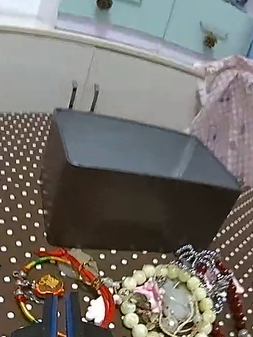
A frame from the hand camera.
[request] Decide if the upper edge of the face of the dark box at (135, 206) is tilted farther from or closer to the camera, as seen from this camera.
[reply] Closer.
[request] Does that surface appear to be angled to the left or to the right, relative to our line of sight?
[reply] Right.
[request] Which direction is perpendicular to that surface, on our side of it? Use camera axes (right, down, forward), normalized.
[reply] [0.27, 0.53, -0.80]
